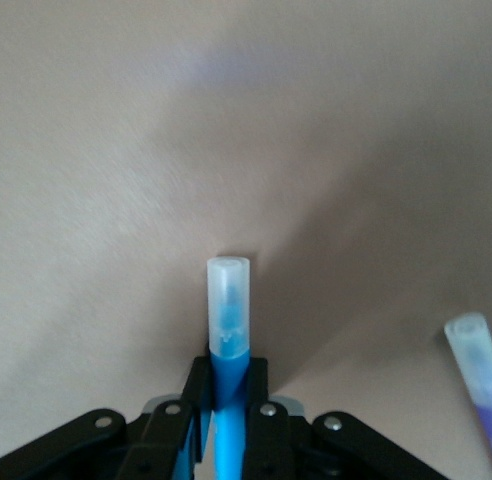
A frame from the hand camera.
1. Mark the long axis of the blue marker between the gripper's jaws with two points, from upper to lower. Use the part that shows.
(229,257) and (230,479)
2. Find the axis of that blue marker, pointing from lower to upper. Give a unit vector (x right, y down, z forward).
(0.00, -1.00, -0.10)
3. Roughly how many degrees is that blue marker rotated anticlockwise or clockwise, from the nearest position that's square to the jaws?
Clockwise by 1°
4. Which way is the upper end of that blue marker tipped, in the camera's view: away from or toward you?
Toward me
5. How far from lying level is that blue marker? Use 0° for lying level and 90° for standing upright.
6°
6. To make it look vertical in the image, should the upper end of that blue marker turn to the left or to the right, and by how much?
0°
